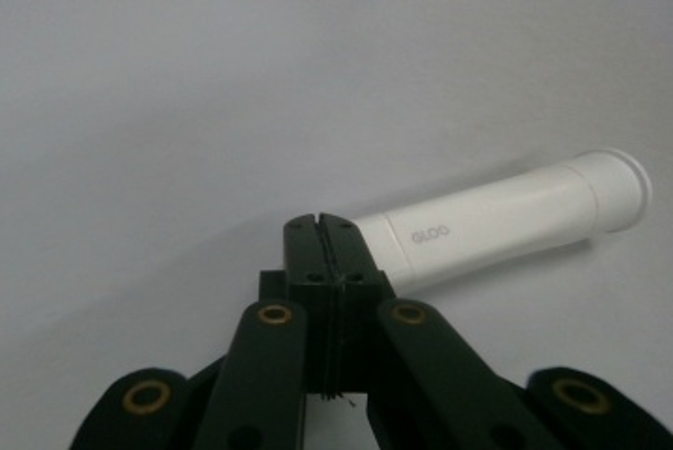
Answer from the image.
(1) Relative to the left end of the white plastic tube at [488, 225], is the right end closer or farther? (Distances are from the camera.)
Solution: farther
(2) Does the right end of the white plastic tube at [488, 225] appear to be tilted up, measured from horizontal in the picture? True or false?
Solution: true
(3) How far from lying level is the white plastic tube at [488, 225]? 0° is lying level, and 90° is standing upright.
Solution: 7°
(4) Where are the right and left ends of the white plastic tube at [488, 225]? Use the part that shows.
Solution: [646, 175] and [368, 262]
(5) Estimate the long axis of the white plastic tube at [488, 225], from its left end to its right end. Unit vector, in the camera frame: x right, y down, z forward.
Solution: x=0.92, y=-0.27, z=0.27
